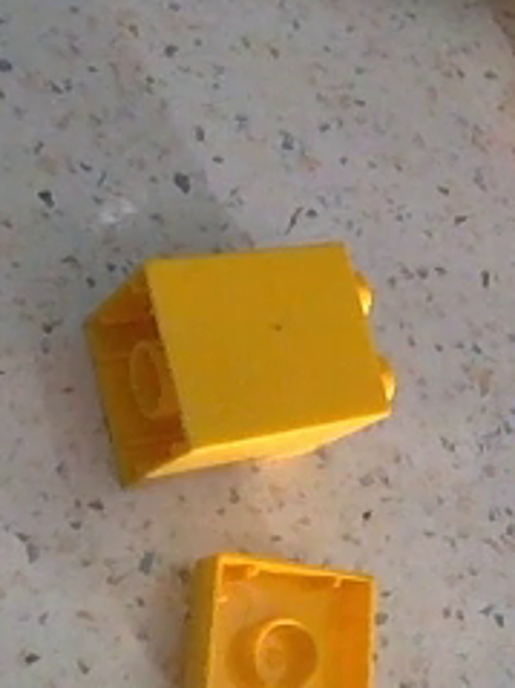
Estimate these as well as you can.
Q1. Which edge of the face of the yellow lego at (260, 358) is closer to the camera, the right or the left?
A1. left

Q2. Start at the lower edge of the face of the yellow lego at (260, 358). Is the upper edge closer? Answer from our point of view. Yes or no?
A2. no

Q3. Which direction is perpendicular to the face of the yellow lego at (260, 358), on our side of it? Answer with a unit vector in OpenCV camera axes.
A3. [0.40, -0.30, -0.86]

